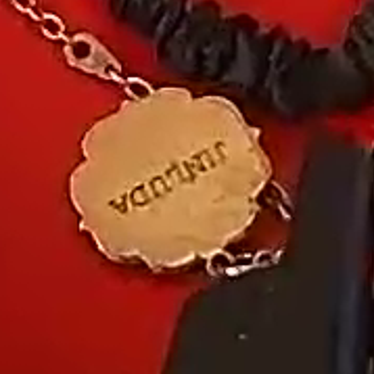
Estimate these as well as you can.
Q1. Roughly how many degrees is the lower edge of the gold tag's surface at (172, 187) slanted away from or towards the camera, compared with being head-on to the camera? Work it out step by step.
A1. Normal (right, down, forward): (-0.07, -0.33, -0.94)
Result: Towards the camera by 19°.

